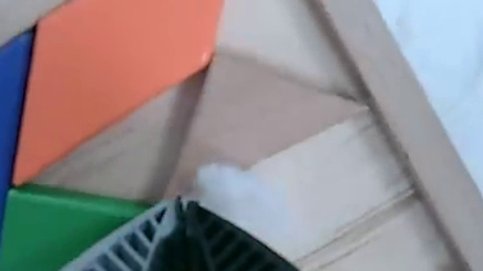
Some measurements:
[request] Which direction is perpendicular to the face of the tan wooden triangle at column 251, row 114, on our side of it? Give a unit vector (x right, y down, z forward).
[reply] x=0.13, y=0.29, z=-0.95
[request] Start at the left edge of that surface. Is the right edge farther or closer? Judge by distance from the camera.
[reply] farther
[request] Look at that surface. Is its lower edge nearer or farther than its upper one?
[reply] farther
